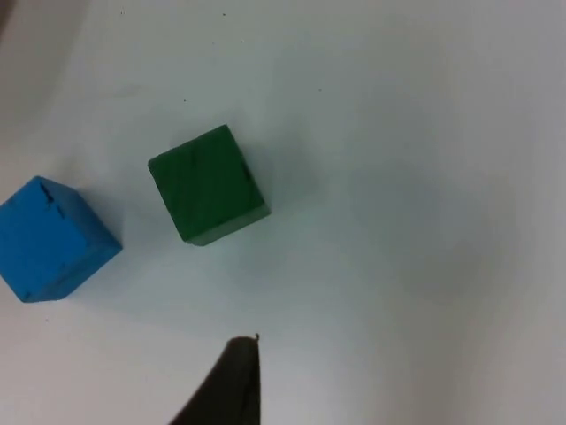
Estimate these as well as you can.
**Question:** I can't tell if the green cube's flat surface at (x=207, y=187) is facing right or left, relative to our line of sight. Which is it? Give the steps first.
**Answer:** Normal (right, down, forward): (-0.08, -0.13, -0.99)
Result: left

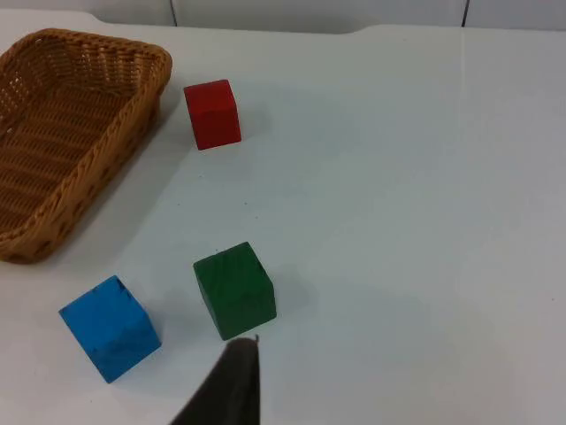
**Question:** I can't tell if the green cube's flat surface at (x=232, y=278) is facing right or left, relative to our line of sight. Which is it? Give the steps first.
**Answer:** Normal (right, down, forward): (-0.07, -0.65, -0.76)
Result: left

